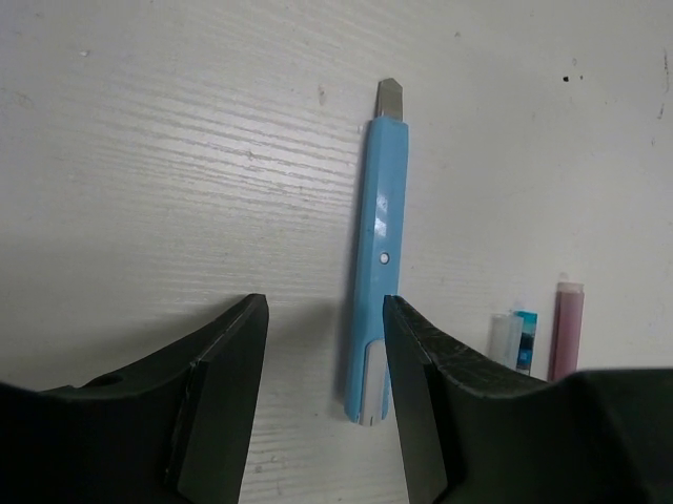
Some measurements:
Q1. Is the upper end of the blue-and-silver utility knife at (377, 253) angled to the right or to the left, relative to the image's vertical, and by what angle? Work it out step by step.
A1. Ends: upper (395, 79); lower (360, 425)
Result: 6 deg right

